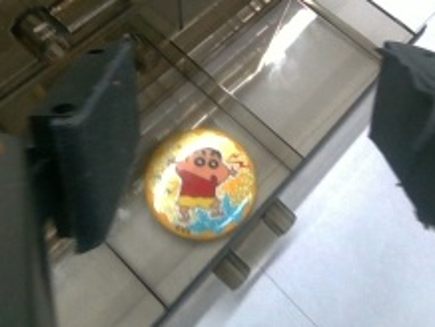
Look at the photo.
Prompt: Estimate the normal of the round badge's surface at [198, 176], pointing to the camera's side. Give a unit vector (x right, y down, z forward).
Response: [0.01, -0.36, -0.93]

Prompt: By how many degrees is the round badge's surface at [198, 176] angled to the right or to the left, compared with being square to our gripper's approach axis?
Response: Right by 3 deg.

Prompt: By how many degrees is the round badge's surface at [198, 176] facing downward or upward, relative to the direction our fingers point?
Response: Up by 45 deg.

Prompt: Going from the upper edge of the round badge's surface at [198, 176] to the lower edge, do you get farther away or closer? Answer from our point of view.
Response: Closer.

